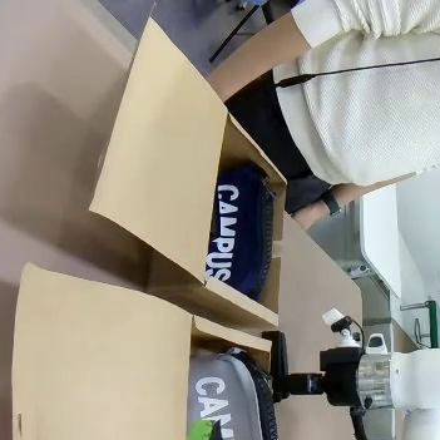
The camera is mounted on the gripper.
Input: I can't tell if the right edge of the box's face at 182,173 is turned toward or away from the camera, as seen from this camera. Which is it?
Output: Away from the camera
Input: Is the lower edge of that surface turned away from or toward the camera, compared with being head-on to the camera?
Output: Toward the camera
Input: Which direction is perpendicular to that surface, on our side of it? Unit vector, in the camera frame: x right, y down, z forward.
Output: x=0.90, y=-0.11, z=-0.42
